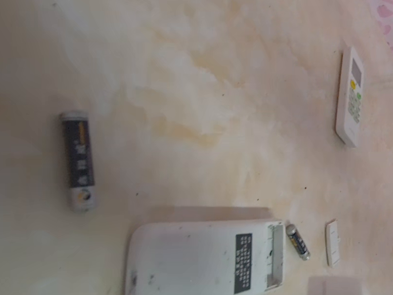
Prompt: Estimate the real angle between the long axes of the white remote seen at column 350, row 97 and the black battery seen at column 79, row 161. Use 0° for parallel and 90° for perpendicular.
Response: 22°

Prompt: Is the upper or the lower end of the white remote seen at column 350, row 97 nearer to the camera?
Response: lower

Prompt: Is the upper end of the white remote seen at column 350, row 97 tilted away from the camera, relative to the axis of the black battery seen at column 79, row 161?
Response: yep

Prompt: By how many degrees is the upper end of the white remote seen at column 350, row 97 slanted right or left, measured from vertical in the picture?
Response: 4° right

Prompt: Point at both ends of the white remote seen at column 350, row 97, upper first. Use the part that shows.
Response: column 353, row 47 and column 346, row 146

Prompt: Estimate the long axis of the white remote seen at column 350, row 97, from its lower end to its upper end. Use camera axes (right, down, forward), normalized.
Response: x=0.21, y=-0.93, z=0.31

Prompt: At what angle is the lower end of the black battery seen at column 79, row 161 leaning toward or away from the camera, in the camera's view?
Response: 2° toward

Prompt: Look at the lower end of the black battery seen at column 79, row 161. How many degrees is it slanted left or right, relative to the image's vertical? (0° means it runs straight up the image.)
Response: 5° right

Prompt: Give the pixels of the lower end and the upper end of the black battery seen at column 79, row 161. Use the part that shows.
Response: column 83, row 211 and column 74, row 111

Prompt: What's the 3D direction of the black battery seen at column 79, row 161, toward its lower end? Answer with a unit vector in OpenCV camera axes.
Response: x=0.07, y=1.00, z=-0.05

